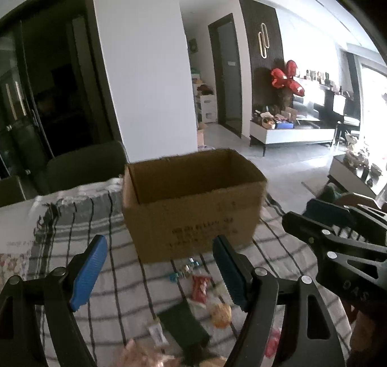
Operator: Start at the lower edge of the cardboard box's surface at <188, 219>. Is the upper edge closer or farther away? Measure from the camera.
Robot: Closer.
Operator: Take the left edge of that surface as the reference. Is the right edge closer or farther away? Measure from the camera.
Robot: Farther away.
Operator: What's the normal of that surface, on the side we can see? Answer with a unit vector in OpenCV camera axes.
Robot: x=0.23, y=0.54, z=-0.81
